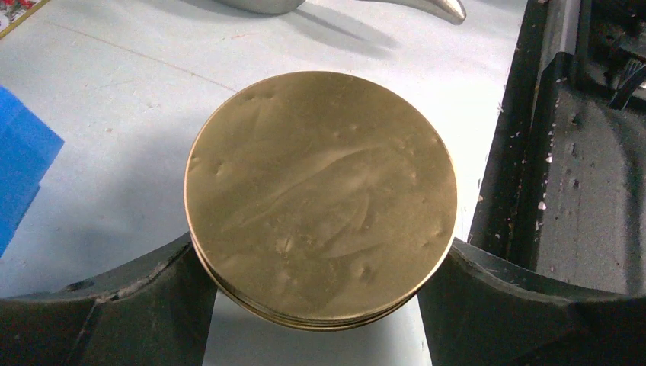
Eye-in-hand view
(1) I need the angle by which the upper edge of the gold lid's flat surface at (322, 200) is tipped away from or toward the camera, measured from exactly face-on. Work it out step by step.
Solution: Normal (right, down, forward): x=0.06, y=-0.44, z=-0.90
Result: 23° away.
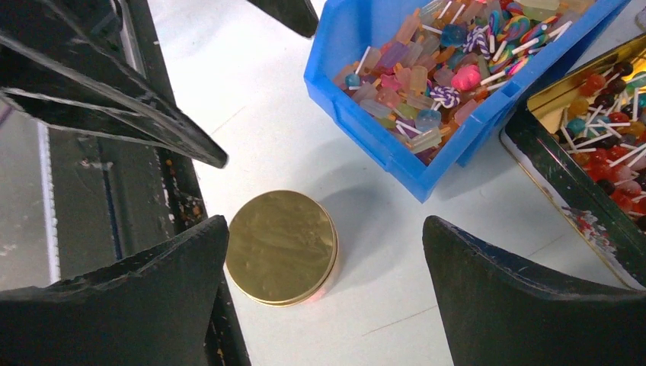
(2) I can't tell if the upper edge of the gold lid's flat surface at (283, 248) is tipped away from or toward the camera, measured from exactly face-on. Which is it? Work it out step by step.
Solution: Normal (right, down, forward): x=-0.13, y=-0.39, z=-0.91
Result: Away.
